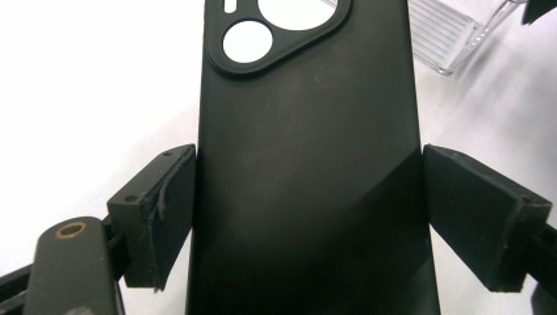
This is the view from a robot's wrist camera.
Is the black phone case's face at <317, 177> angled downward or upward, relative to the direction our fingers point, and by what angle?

29 degrees upward

